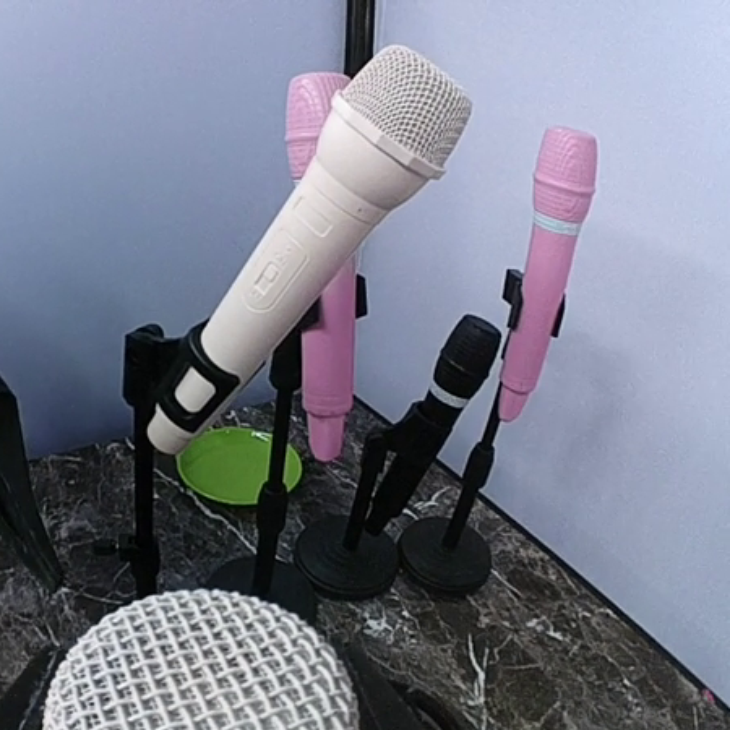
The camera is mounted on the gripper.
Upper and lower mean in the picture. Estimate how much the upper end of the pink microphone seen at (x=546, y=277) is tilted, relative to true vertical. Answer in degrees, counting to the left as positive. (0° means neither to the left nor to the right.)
0
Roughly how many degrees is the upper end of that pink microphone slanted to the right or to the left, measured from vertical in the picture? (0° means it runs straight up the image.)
to the right by 13 degrees
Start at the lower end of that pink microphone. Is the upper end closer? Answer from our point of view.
yep
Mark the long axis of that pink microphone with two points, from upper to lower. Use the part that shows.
(x=574, y=129) and (x=504, y=421)
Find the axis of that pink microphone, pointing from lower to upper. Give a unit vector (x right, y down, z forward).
(0.11, -0.82, -0.56)
